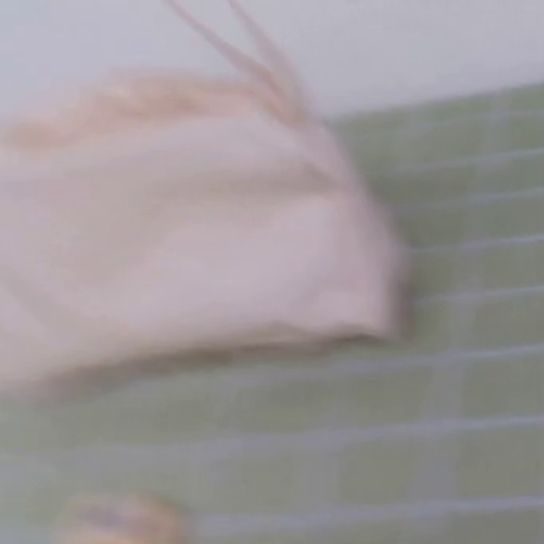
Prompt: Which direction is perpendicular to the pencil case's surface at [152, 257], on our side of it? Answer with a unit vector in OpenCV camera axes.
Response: x=-0.32, y=0.52, z=-0.79

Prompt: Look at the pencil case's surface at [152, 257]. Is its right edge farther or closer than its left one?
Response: Closer

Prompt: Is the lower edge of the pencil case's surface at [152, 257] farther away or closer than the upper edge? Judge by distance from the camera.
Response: Farther away

